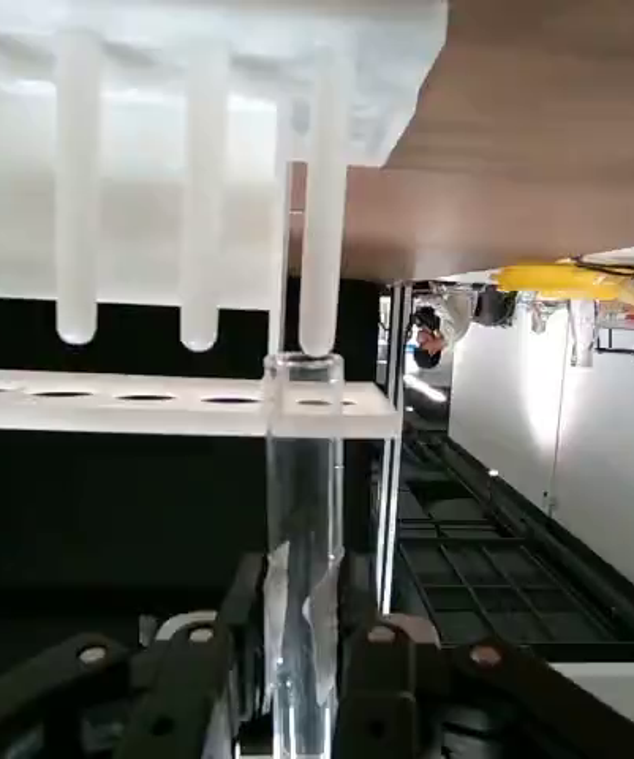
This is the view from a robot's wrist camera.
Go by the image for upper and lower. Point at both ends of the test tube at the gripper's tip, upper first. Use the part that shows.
[305, 353] and [299, 757]
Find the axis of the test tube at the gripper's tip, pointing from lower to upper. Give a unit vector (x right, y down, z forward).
[0.02, -1.00, -0.04]
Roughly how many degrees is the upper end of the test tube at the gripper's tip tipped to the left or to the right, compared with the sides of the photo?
to the right by 1 degree
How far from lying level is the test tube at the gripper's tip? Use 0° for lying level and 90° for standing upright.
86 degrees
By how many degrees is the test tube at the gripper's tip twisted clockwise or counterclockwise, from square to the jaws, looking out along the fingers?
clockwise by 1 degree
